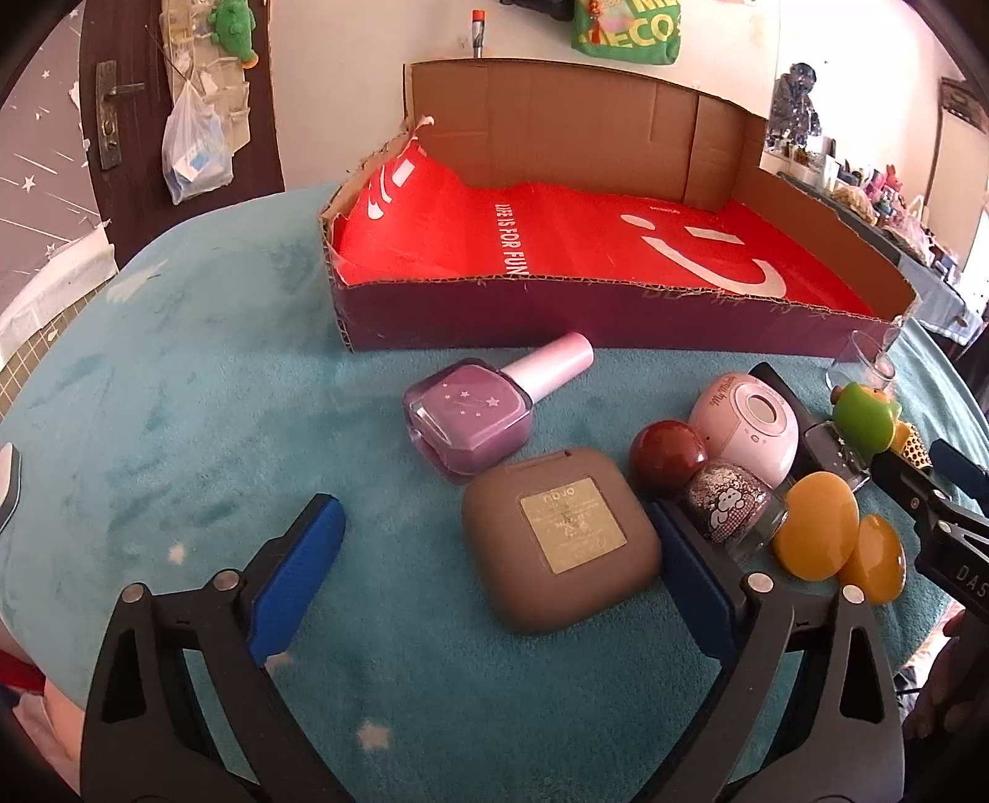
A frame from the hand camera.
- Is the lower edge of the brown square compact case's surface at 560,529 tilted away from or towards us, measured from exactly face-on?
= Towards.
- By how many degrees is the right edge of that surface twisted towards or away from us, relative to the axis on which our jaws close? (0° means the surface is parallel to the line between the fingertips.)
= 2° away.
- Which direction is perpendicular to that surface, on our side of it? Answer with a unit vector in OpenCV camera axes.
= [0.05, -0.66, -0.75]
